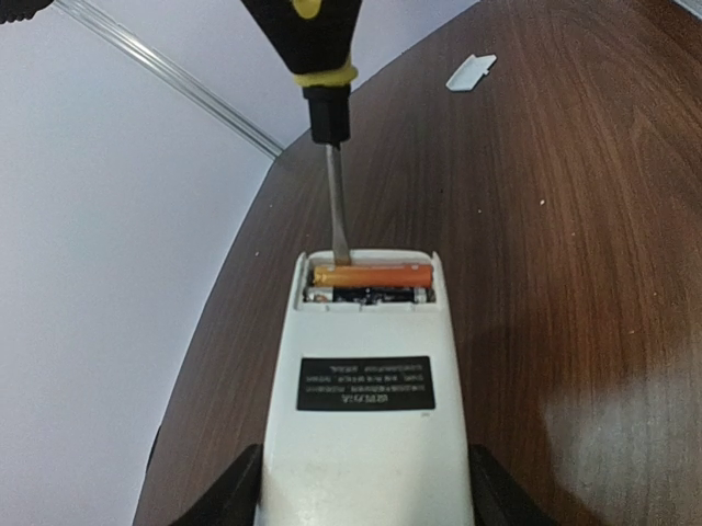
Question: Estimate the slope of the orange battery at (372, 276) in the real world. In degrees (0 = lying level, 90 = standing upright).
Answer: 43 degrees

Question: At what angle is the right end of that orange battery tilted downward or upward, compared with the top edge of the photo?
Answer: 0 degrees

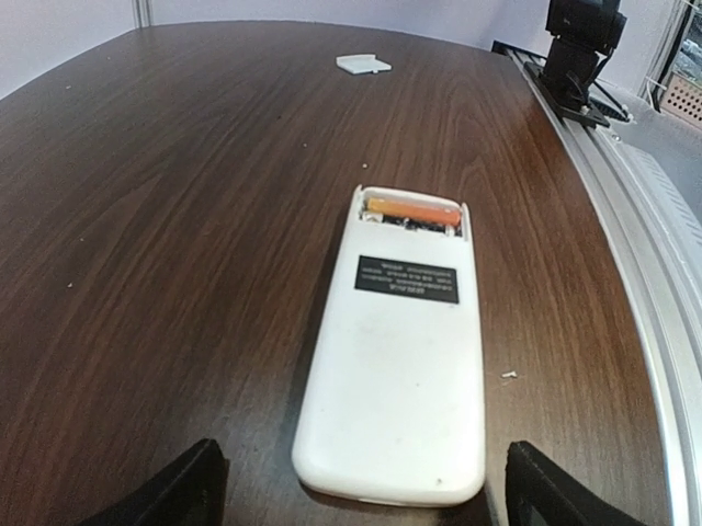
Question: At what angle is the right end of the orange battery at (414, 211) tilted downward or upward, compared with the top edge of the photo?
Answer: down by 9 degrees

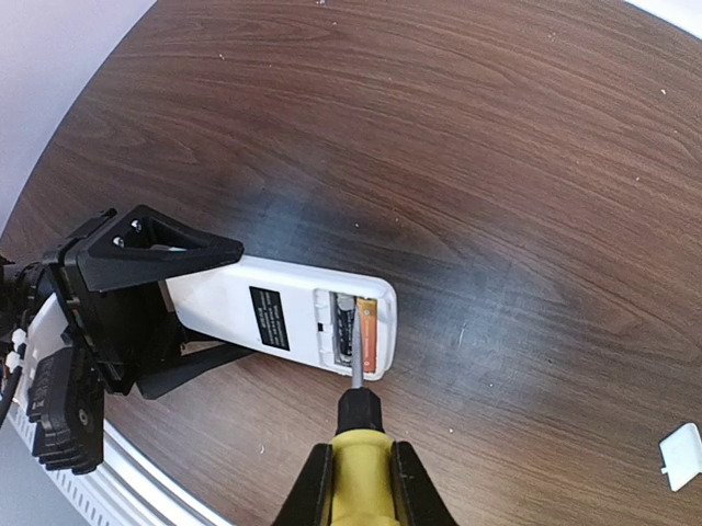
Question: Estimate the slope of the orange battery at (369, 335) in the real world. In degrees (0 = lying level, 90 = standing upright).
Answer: 43 degrees

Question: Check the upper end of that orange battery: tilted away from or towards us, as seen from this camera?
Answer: towards

